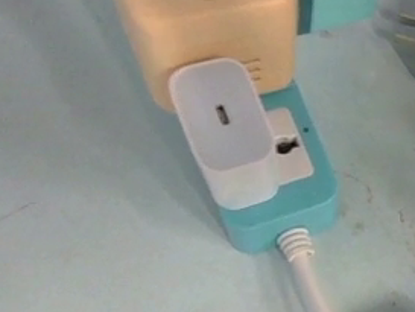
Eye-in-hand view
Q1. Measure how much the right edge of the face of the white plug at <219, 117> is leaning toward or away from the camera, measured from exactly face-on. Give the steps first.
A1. Normal (right, down, forward): (-0.14, -0.38, -0.91)
Result: toward the camera by 8°

